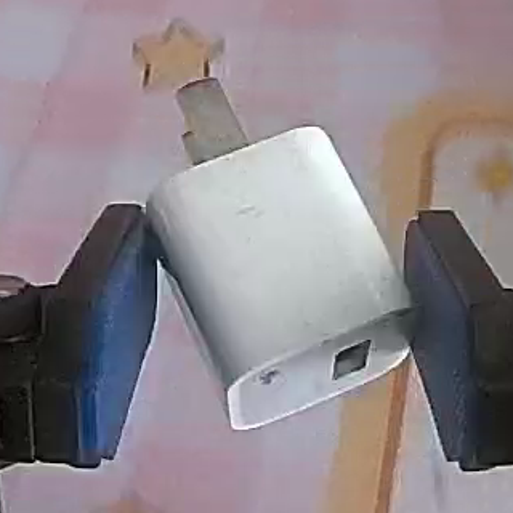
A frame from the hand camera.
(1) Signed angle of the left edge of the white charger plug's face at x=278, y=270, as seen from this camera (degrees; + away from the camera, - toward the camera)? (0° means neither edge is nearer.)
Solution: -2
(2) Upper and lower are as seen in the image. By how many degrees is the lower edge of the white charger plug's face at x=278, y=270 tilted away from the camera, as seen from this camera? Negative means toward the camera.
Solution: -21
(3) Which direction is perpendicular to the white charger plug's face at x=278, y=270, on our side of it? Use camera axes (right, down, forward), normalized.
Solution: [0.01, -0.36, -0.93]
